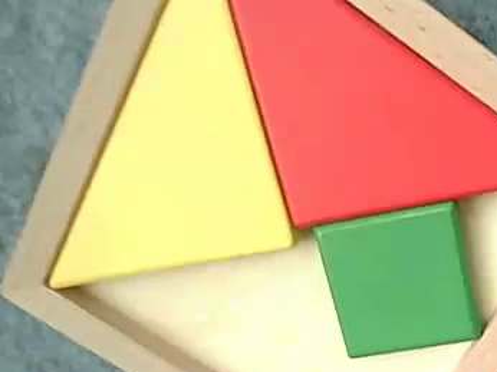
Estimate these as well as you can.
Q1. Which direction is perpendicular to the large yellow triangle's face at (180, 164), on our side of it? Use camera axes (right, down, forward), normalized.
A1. x=-0.38, y=0.13, z=-0.91

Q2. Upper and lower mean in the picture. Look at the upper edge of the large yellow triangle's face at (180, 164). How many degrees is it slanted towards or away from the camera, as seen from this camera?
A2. 7° towards the camera

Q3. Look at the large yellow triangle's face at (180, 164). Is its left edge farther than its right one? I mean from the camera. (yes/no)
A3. yes

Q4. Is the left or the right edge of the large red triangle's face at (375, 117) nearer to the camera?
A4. the right edge

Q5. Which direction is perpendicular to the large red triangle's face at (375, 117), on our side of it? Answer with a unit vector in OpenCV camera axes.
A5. x=-0.36, y=0.13, z=-0.92

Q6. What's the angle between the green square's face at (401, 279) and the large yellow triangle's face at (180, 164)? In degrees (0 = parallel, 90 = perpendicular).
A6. 2°

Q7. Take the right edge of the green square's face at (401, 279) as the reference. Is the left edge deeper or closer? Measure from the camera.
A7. deeper

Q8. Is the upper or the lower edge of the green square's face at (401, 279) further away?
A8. the lower edge

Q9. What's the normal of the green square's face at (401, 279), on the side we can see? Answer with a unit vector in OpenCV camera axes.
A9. x=-0.37, y=0.16, z=-0.91

